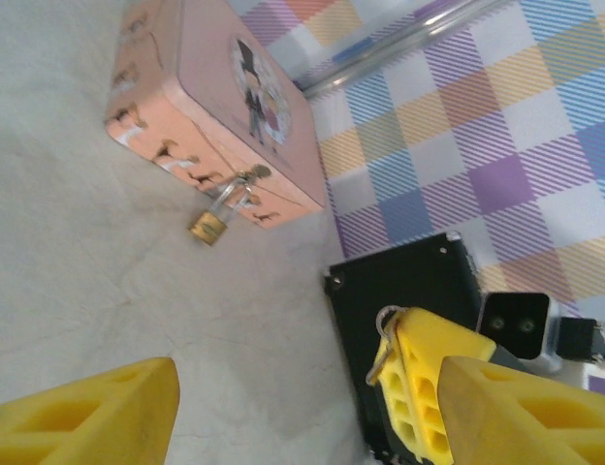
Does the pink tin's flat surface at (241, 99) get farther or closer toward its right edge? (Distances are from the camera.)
farther
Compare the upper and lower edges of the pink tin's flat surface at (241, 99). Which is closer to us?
lower
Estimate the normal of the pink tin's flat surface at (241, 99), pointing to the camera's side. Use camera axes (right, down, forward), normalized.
[0.86, -0.30, -0.42]
